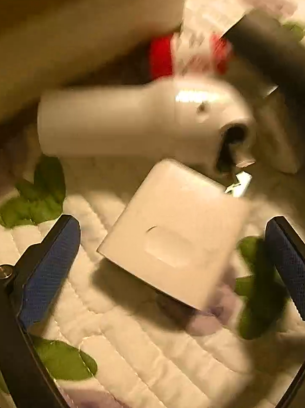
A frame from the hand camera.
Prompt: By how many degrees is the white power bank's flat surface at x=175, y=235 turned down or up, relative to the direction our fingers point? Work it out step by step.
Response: Normal (right, down, forward): x=-0.05, y=-0.19, z=-0.98
Fingers: x=0.06, y=-0.46, z=0.88
Result: up by 39 deg

